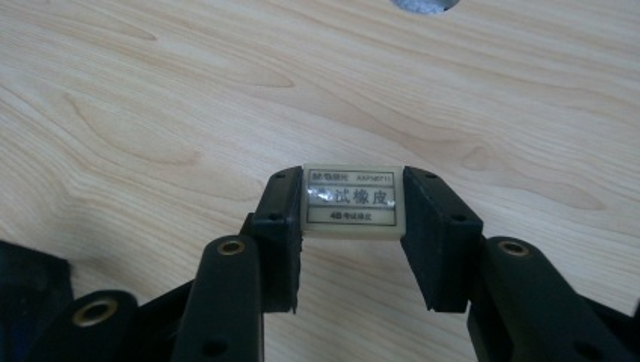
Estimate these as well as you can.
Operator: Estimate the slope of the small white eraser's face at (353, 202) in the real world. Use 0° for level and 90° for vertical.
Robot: 3°.
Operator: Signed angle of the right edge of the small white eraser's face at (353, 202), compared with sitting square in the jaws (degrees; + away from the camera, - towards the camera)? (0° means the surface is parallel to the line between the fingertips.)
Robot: -2
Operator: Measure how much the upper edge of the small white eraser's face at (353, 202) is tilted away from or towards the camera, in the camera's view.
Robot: Away by 17°.
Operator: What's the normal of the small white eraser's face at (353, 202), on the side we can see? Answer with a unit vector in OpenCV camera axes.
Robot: (-0.02, -0.36, -0.93)
